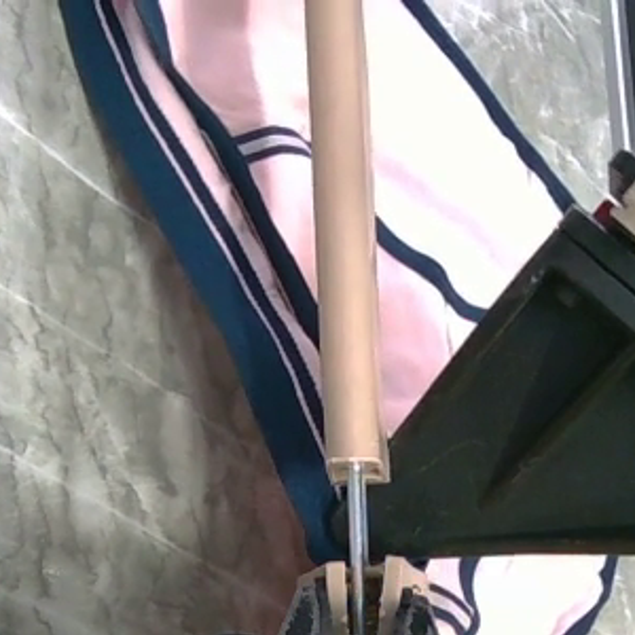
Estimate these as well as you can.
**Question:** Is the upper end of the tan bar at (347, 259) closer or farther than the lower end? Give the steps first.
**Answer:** Ends: upper (339, 1); lower (353, 482)
Axis, lower to upper (right, down, forward): x=-0.02, y=-0.98, z=0.22
Result: Farther.

